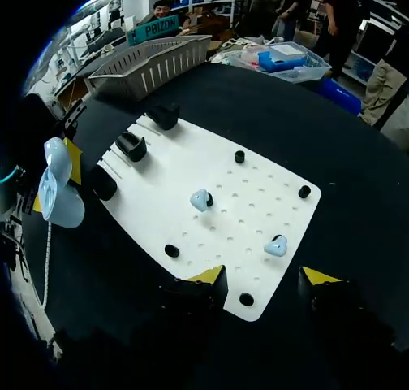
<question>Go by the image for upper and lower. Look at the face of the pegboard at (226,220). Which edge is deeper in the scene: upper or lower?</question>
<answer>Upper</answer>
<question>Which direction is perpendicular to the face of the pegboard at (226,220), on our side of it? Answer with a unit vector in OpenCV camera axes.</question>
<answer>[-0.19, -0.41, -0.89]</answer>
